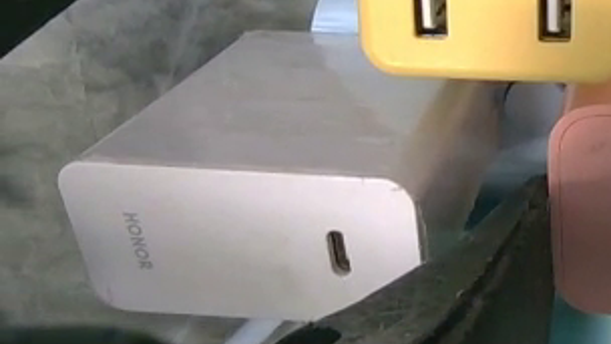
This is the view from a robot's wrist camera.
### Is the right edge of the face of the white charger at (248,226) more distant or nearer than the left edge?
nearer

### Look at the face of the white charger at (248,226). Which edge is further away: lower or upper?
lower

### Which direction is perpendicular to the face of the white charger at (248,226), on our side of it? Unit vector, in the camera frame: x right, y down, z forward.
[-0.38, 0.49, -0.79]

